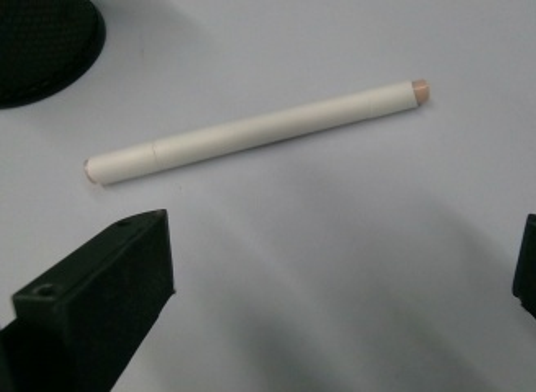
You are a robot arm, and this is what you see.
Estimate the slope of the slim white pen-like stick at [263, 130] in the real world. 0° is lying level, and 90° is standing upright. 0°
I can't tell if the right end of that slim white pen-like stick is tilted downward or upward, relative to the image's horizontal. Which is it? Upward
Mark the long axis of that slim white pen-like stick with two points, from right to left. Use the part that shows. [429, 89] and [86, 174]
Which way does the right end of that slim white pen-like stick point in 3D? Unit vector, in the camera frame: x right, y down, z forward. x=0.97, y=-0.26, z=-0.01
